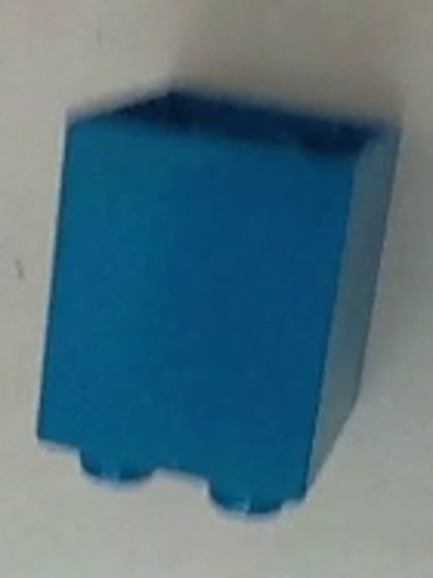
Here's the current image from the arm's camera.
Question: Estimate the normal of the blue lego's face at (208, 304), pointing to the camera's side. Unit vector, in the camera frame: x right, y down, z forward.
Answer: (-0.28, 0.25, -0.93)

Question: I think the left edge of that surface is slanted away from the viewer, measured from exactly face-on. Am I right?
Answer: yep

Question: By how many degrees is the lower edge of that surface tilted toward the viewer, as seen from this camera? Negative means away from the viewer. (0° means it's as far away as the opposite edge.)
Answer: -16

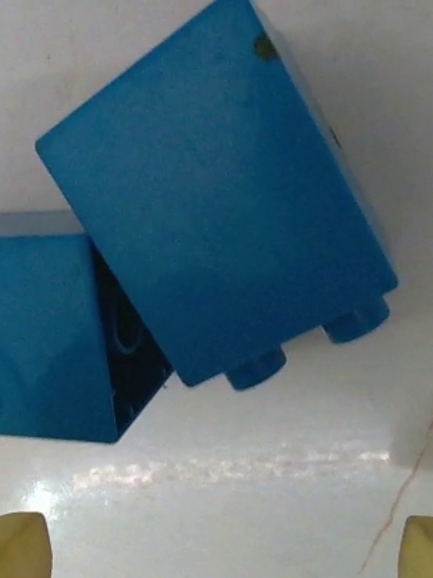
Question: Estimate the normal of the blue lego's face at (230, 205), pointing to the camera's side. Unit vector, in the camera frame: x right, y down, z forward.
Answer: (-0.26, 0.27, -0.93)

